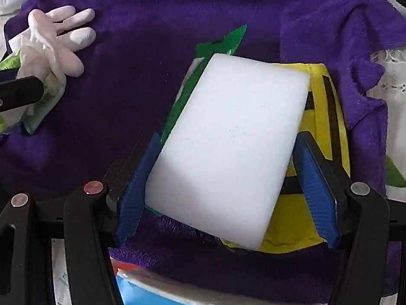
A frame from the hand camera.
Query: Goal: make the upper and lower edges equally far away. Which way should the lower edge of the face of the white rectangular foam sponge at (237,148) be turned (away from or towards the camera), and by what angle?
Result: turn it 23 degrees away from the camera
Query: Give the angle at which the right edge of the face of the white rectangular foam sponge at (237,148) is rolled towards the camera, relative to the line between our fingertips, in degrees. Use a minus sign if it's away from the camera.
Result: 9
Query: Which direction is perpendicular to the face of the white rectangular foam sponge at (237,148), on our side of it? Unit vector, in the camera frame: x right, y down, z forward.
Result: (-0.23, -0.38, -0.90)
